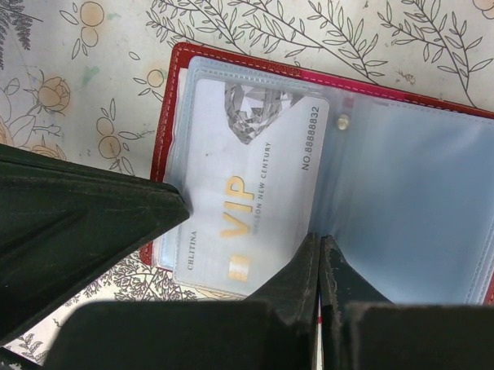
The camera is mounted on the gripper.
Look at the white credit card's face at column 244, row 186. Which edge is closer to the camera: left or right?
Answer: right
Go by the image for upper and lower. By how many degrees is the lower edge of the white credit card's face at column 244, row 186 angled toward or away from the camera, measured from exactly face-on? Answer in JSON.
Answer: {"direction": "away", "degrees": 11}
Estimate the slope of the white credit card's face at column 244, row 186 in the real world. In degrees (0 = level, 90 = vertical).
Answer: 4 deg
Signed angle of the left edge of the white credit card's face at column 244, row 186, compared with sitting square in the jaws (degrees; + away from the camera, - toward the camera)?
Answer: 10
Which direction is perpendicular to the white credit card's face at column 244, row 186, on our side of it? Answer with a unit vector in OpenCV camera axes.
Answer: x=-0.37, y=0.17, z=-0.91
